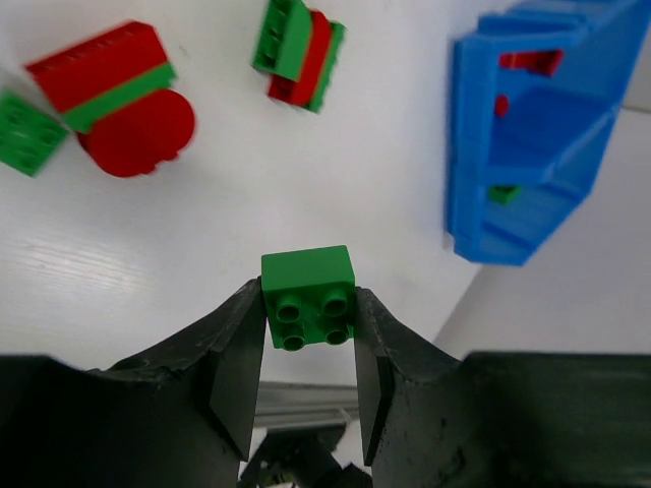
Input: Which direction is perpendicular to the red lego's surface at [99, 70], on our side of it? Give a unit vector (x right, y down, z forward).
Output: (0.64, 0.42, -0.64)
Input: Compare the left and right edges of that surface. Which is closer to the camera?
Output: Left.
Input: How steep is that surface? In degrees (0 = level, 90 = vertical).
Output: 1°.
